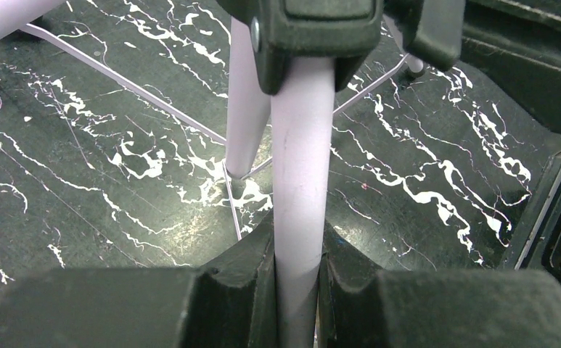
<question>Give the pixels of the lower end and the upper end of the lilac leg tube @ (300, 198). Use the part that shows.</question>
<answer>(292, 347) and (307, 57)</answer>
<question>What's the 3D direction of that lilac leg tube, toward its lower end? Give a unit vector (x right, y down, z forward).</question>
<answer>x=-0.01, y=0.86, z=0.50</answer>
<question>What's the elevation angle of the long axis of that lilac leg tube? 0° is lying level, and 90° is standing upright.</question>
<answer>44°</answer>
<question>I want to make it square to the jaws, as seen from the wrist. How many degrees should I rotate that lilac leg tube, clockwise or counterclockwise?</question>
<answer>Turn it counterclockwise by 3°</answer>
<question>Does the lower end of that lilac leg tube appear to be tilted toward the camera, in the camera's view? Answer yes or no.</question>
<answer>No</answer>
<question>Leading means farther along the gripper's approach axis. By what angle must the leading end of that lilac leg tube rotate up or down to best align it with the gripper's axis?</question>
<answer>Turn it down by 70°</answer>
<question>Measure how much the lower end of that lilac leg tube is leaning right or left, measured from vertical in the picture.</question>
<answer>Left by 3°</answer>
